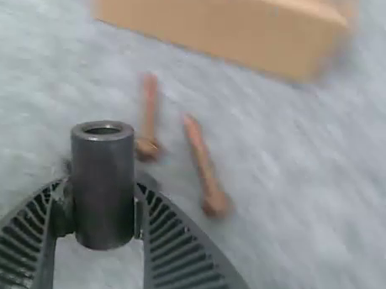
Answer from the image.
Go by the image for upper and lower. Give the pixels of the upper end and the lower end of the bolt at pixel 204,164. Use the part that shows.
188,114 and 220,217
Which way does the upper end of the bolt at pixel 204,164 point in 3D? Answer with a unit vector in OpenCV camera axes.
[-0.24, -0.81, 0.53]
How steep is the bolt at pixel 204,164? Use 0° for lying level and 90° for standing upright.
6°
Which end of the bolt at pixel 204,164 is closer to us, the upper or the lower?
lower
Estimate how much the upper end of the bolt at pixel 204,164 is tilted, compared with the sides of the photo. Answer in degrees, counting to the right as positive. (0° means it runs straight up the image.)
-17
